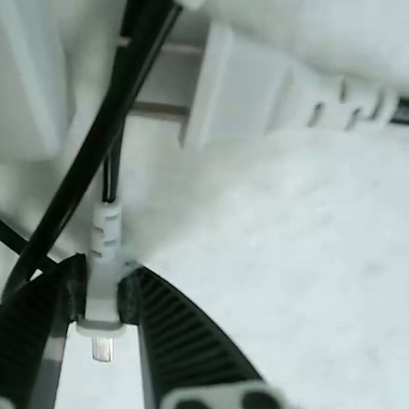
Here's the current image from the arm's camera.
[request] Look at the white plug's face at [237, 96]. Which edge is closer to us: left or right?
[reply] left
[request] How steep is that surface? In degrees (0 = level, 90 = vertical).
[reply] 16°
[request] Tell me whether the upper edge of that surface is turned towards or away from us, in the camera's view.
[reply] towards
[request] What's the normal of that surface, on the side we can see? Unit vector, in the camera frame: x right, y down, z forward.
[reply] (0.23, 0.64, -0.73)
